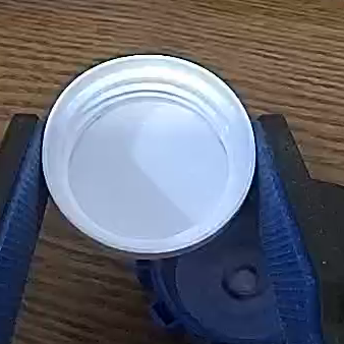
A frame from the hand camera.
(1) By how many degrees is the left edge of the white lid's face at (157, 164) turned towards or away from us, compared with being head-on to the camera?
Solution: 3 deg away from us.
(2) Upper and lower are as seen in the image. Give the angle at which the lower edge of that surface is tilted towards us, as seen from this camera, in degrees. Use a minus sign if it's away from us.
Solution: 21
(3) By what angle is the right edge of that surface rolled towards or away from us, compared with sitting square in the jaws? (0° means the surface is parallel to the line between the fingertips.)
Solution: 3 deg towards us.
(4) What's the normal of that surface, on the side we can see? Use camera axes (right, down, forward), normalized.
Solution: [-0.02, -0.34, -0.94]
